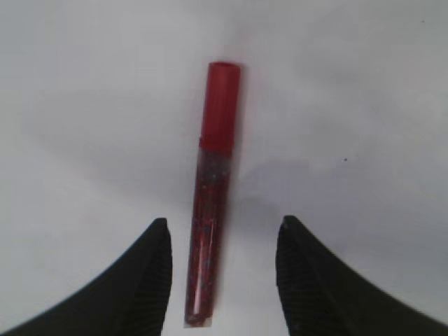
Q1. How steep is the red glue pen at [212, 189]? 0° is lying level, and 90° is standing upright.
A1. 3 deg

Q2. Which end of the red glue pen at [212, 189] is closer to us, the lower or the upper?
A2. upper

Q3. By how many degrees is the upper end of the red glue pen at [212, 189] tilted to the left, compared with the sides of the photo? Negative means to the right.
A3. -7

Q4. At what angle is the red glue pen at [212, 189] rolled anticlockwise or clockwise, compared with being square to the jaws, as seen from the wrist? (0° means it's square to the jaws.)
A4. clockwise by 7 deg

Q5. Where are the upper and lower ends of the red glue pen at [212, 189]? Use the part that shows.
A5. [227, 62] and [195, 327]

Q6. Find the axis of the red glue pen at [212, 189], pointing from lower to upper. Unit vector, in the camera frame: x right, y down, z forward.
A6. x=0.12, y=-0.92, z=-0.37

